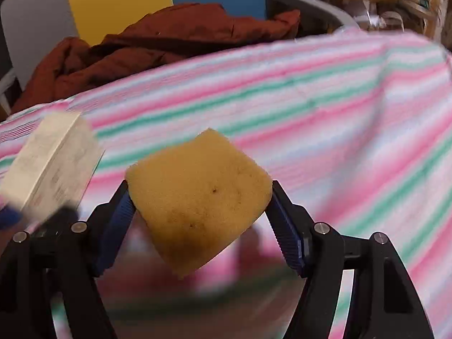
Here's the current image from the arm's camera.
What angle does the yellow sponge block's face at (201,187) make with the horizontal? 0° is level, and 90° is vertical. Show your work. Normal (right, down, forward): x=0.11, y=-0.57, z=-0.82
Up: x=-0.07, y=-0.56, z=-0.82
Result: 10°
